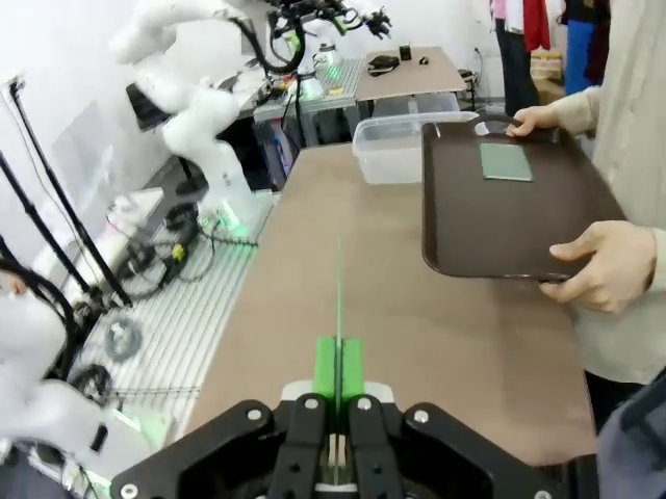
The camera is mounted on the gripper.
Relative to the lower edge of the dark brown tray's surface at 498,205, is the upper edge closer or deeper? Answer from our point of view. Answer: deeper
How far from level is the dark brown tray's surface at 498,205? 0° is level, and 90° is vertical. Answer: 2°
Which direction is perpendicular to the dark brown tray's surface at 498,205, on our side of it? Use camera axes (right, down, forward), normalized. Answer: [-0.17, -0.72, -0.67]
